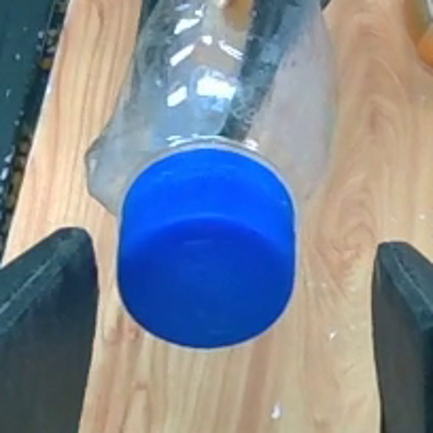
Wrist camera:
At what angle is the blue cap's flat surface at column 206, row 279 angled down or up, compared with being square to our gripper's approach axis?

up by 25 deg

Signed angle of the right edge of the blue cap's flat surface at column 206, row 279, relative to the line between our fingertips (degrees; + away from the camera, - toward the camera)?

2

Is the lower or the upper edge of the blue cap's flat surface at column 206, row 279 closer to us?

the upper edge

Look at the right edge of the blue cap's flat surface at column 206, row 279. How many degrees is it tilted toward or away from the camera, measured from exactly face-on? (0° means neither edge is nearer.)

toward the camera by 2 deg

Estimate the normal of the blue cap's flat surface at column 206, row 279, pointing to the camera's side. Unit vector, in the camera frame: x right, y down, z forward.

x=-0.02, y=0.49, z=-0.87

